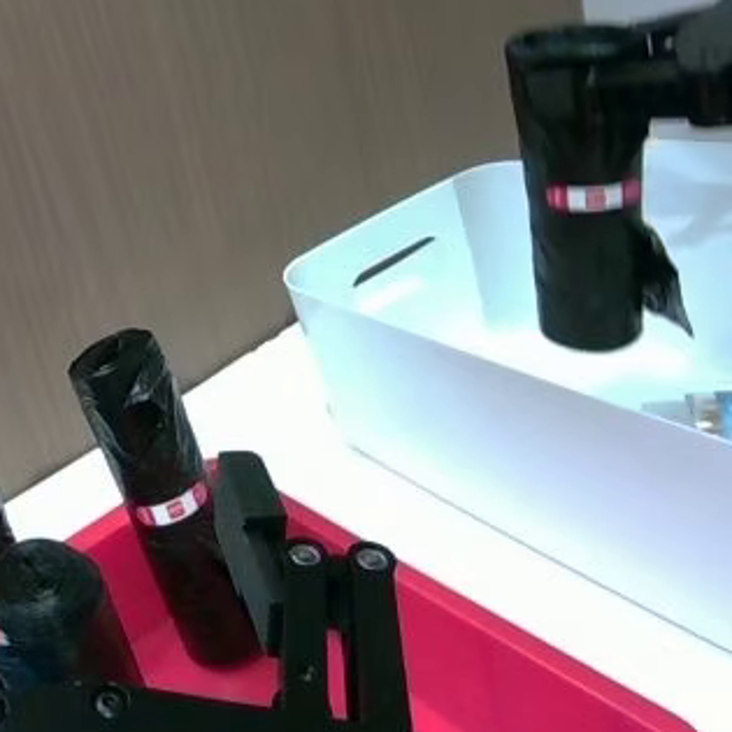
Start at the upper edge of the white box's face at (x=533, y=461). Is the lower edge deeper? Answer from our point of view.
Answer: yes
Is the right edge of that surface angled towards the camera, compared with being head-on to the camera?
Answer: yes
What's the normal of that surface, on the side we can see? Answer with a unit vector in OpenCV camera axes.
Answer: (-0.66, 0.56, -0.50)
